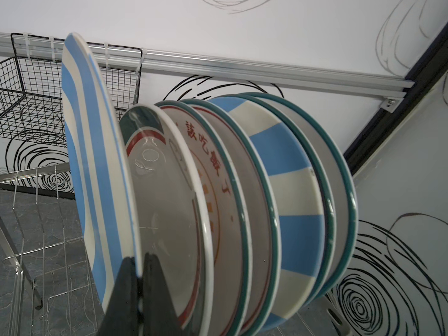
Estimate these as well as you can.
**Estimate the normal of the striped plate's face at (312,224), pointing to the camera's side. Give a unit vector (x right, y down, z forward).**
x=-0.60, y=-0.04, z=-0.80

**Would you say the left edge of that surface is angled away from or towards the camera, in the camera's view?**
away

